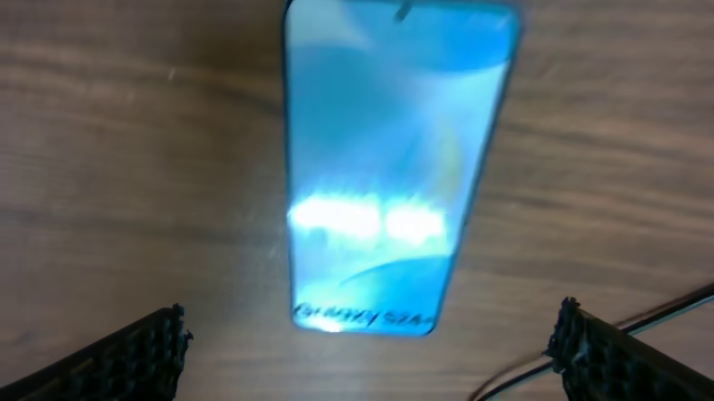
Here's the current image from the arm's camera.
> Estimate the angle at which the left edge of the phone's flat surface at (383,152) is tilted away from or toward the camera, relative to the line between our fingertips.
2° away from the camera
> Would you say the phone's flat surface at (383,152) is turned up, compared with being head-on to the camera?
No
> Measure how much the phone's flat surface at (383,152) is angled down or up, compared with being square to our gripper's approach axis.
6° down
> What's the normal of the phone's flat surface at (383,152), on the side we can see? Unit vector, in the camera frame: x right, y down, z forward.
(-0.04, 0.54, -0.84)
